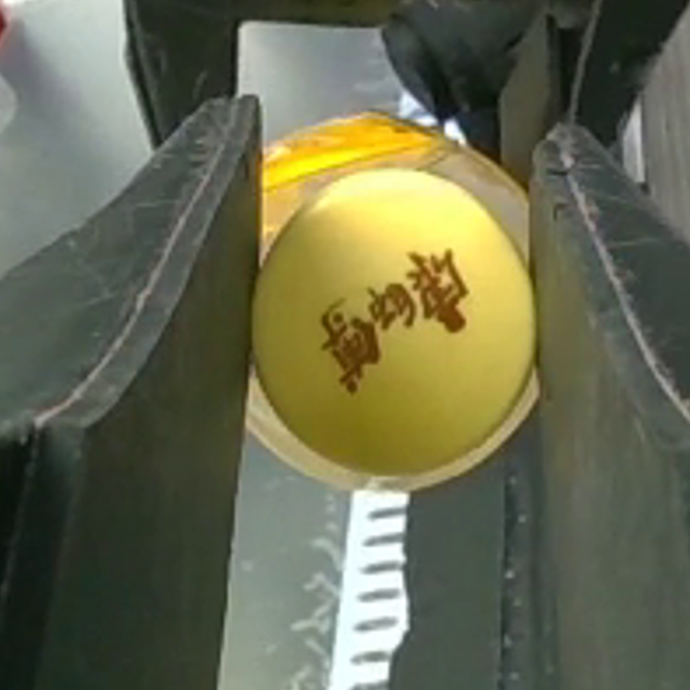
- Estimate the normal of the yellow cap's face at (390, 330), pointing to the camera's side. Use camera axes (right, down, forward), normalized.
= (-0.07, 0.12, -0.99)
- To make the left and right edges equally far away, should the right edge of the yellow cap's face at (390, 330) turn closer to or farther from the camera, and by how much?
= Turn it 2 degrees farther from the camera.
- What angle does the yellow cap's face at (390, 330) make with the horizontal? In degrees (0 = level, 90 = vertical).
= 46 degrees.
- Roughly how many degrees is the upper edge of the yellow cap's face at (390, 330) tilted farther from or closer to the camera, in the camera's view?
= 7 degrees closer to the camera.
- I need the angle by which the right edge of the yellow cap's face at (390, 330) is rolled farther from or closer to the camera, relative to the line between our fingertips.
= 1 degree closer to the camera.
